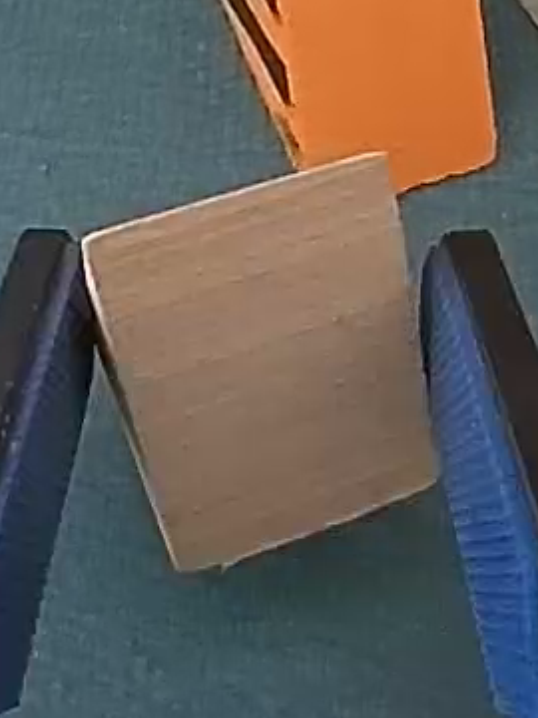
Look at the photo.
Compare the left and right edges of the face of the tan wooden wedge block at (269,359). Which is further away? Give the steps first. Normal (right, down, forward): (0.27, 0.44, -0.86)
Result: right
